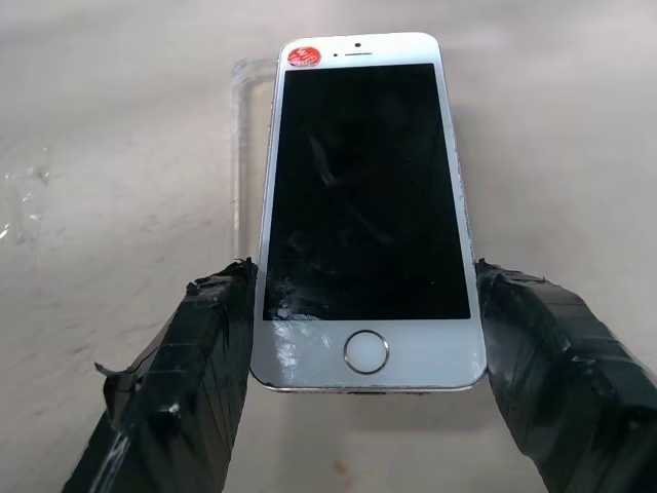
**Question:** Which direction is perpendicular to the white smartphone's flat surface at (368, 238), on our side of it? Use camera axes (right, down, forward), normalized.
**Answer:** [-0.08, -0.45, -0.89]

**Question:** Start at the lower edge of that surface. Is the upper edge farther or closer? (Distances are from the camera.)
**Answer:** Farther.

